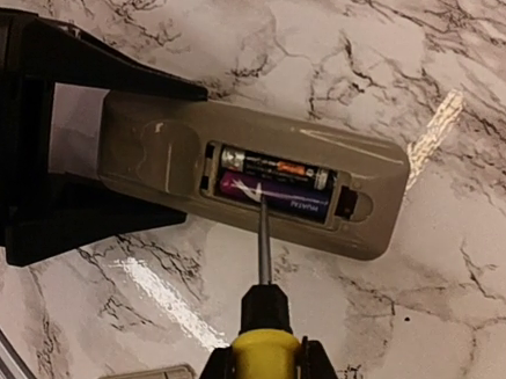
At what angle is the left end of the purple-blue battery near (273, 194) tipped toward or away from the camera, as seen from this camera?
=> 7° away from the camera
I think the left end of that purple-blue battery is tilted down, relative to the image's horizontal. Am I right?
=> no
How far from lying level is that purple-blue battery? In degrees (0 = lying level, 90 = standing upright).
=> 4°
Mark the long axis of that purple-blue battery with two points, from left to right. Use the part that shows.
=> (219, 180) and (327, 209)
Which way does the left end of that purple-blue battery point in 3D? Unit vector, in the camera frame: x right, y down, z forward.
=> [-0.95, -0.26, 0.16]
